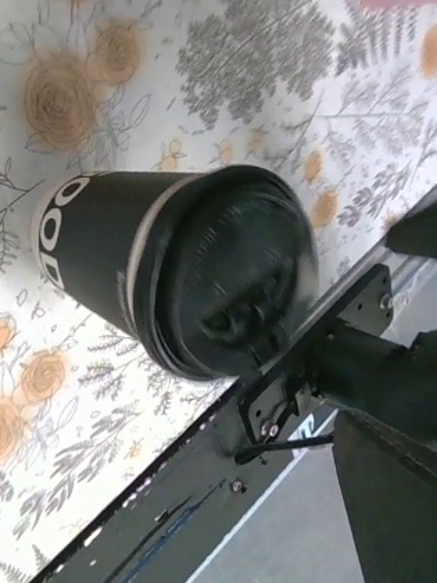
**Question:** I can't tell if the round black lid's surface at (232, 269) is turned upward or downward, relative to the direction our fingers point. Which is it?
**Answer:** Up.

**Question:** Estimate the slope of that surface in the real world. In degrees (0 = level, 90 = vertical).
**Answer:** 3°.

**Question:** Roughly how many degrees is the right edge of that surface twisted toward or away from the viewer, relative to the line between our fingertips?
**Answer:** Away by 38°.

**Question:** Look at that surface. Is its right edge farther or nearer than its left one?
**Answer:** Farther.

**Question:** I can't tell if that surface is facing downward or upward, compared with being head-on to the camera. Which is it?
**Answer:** Down.

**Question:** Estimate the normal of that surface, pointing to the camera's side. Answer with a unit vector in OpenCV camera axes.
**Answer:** x=0.67, y=0.25, z=-0.69

